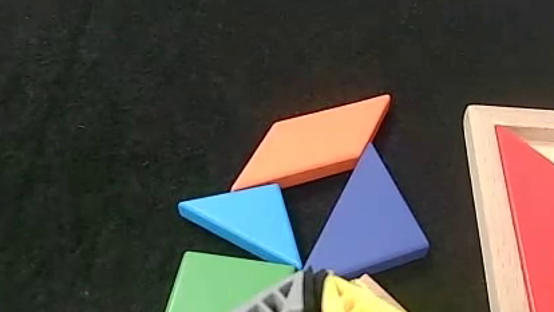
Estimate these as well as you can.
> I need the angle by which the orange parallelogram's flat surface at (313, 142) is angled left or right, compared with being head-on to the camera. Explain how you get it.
Normal (right, down, forward): [-0.04, -0.66, -0.75]
Result: 0°
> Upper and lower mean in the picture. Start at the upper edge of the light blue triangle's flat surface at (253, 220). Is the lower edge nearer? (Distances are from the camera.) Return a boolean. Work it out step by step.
Normal (right, down, forward): [-0.03, -0.61, -0.79]
Result: true
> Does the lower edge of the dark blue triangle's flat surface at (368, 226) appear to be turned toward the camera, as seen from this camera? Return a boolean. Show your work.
Normal (right, down, forward): [0.00, -0.60, -0.80]
Result: true
